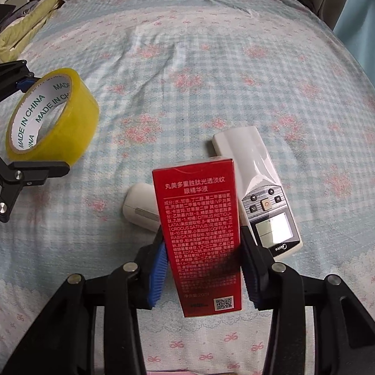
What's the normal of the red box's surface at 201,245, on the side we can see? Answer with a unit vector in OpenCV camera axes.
x=-0.03, y=0.13, z=-0.99
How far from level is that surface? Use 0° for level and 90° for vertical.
21 degrees.
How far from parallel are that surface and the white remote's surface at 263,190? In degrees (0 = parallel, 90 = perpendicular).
21 degrees.
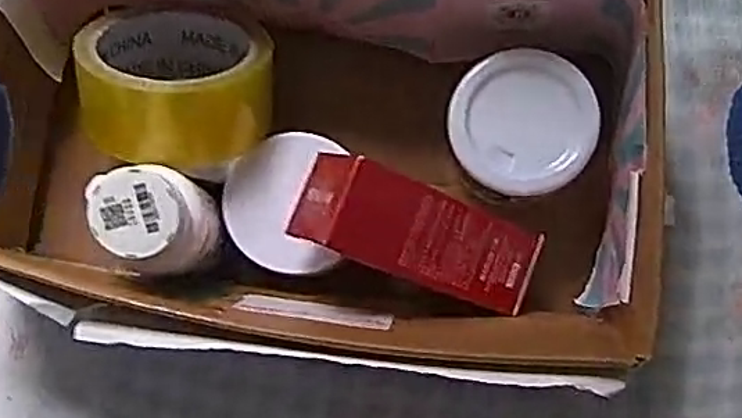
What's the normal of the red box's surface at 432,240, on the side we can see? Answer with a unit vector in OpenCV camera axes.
x=0.45, y=0.12, z=-0.88
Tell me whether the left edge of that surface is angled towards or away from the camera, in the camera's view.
Towards.
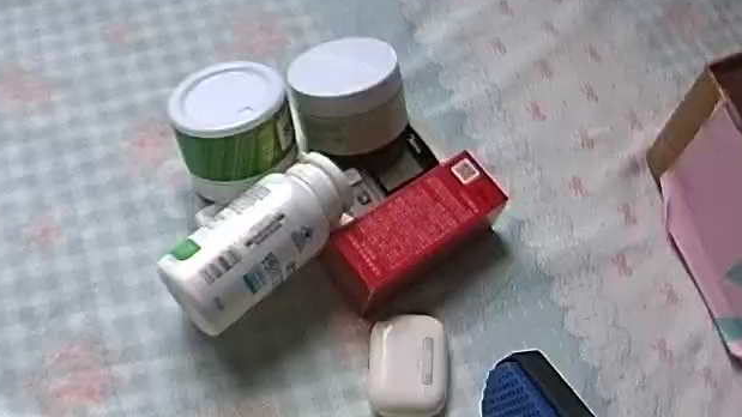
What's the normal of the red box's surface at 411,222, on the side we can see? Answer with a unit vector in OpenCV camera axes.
x=0.13, y=-0.48, z=-0.87
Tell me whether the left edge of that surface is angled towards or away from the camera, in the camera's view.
Towards.
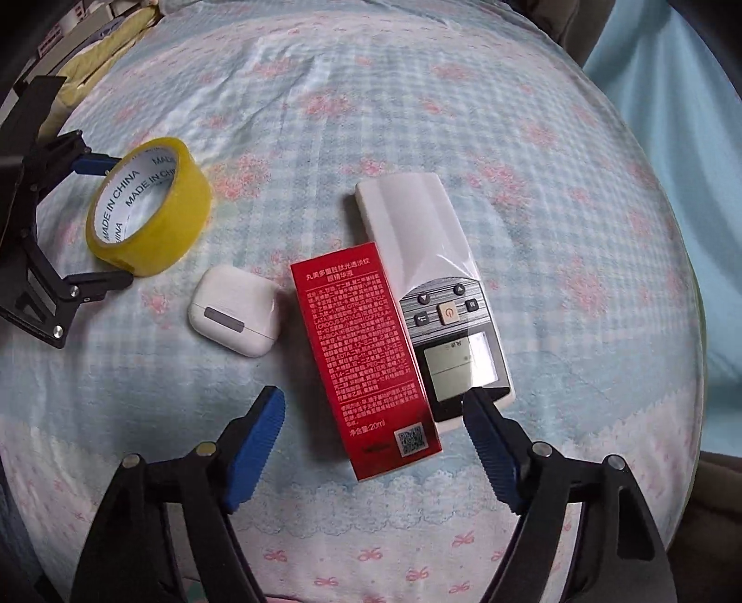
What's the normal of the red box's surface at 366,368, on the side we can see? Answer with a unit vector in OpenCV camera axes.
x=0.08, y=-0.22, z=-0.97
